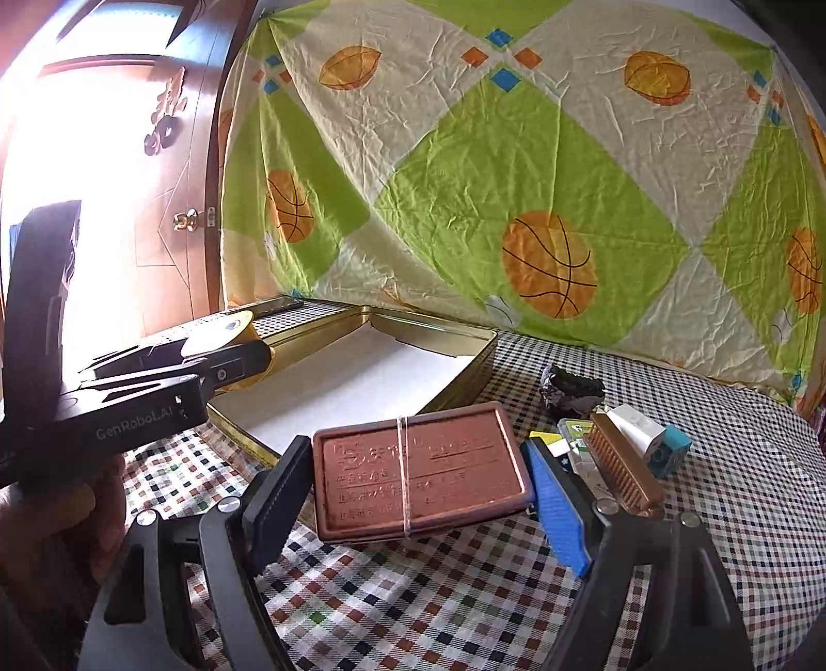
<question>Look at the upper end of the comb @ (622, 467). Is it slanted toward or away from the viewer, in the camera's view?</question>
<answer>away</answer>
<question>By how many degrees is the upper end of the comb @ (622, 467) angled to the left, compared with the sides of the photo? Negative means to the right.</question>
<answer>33</answer>
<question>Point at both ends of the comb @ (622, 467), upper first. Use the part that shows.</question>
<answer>(588, 416) and (653, 519)</answer>
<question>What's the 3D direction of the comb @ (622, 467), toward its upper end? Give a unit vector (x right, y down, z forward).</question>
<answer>x=0.04, y=-0.34, z=0.94</answer>
